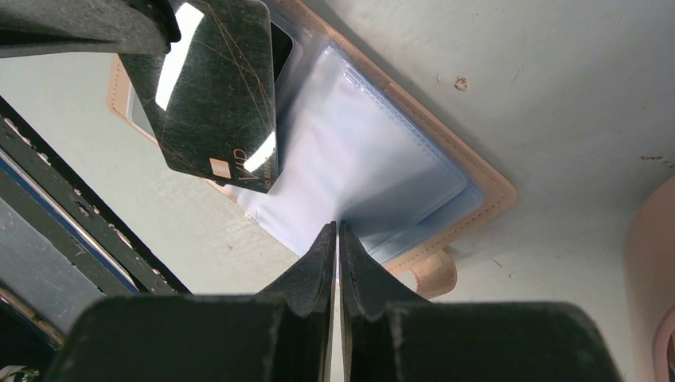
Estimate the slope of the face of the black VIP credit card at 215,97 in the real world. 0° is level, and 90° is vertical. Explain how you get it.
Normal (right, down, forward): (-0.15, 0.74, -0.66)
Up: (-0.39, 0.53, -0.75)
Result: 19°

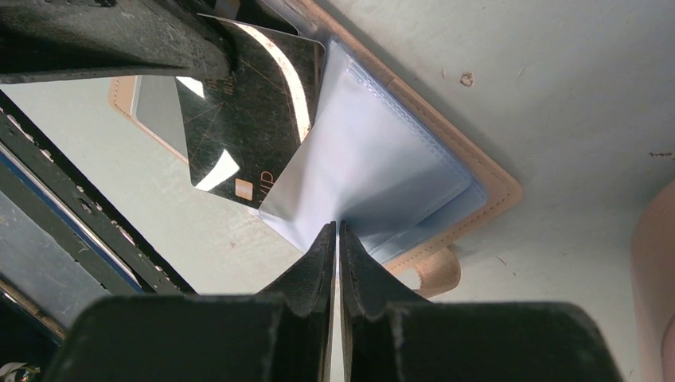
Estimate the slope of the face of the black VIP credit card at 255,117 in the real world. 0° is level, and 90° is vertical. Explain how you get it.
Normal (right, down, forward): (-0.28, 0.61, -0.74)
Up: (-0.40, 0.54, -0.74)
Result: 8°

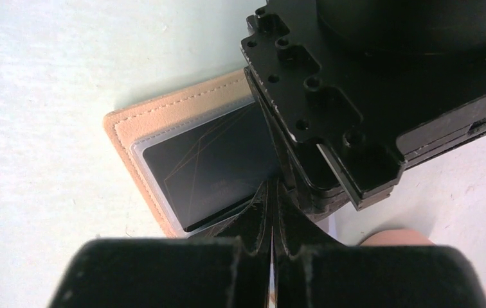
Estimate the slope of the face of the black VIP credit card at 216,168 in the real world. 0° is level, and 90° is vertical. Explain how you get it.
Normal (right, down, forward): (0.36, 0.40, -0.84)
Up: (0.36, 0.43, -0.83)
Result: 2°

